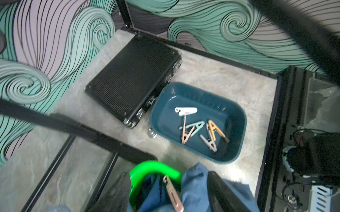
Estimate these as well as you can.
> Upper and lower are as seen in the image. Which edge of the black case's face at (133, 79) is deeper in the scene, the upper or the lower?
The upper edge.
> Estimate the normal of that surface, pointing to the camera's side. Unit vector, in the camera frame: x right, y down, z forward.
x=-0.06, y=-0.39, z=-0.92
